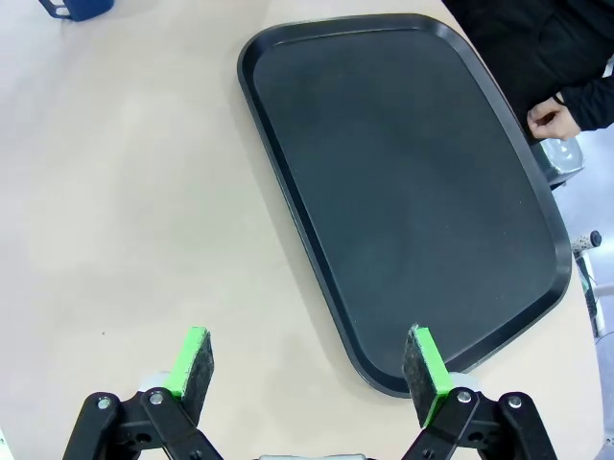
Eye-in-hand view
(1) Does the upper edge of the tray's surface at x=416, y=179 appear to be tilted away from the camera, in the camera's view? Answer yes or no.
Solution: yes
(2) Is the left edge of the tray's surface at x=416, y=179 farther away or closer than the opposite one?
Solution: closer
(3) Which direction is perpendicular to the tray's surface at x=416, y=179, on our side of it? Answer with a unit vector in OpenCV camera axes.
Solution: [0.16, -0.23, -0.96]
